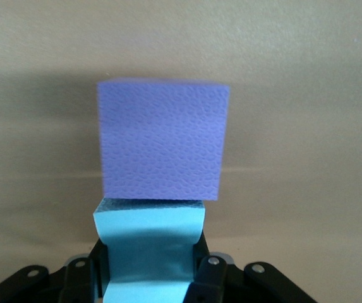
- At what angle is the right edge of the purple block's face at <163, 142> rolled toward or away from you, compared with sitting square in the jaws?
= Toward by 1°.
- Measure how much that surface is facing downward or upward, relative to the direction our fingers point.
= Down by 7°.
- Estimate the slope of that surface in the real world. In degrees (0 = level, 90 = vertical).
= 6°.
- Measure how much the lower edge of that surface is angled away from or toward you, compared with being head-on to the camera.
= Away by 12°.
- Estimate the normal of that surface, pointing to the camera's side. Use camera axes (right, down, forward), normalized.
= [0.04, 0.24, -0.97]
